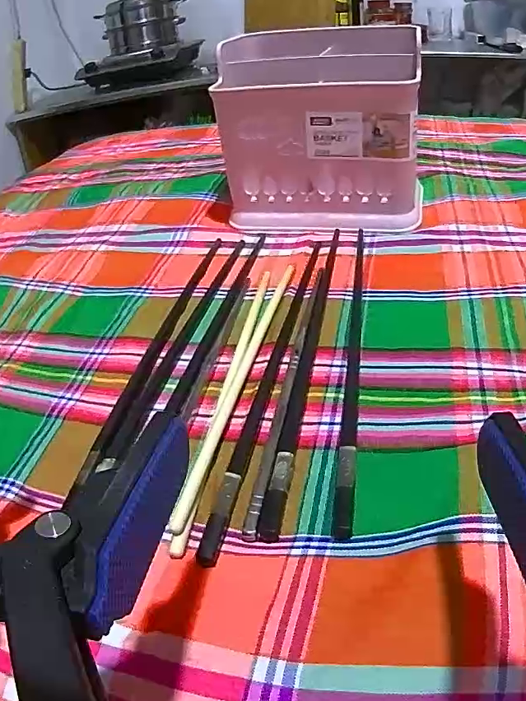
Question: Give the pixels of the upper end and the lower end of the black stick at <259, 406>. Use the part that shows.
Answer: <317, 245> and <203, 565>

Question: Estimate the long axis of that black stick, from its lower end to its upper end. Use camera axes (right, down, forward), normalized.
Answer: (0.26, -0.64, 0.73)

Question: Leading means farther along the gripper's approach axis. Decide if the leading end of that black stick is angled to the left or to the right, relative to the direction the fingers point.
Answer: To the right.

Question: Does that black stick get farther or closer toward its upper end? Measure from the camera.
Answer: Farther.

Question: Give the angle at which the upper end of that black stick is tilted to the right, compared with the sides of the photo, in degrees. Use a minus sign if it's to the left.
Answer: 20

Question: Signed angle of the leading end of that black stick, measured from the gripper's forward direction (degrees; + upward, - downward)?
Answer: 19

